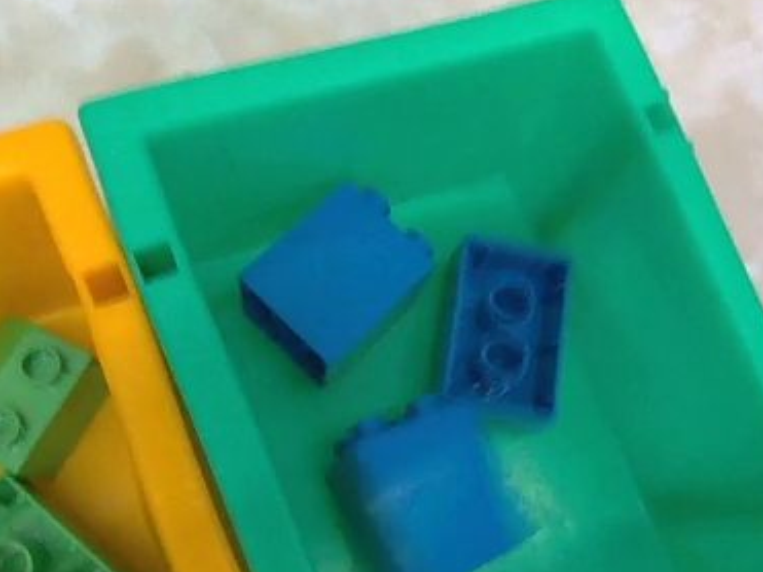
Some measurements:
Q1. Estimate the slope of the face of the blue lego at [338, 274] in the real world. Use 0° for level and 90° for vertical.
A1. 3 degrees

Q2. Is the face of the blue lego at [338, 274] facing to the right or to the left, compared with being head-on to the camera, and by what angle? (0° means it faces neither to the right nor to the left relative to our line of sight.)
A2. 5 degrees right

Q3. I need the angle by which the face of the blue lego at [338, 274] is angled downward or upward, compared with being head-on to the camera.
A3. 15 degrees up

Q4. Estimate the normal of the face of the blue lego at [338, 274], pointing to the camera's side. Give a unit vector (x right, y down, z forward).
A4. x=0.13, y=-0.25, z=-0.96

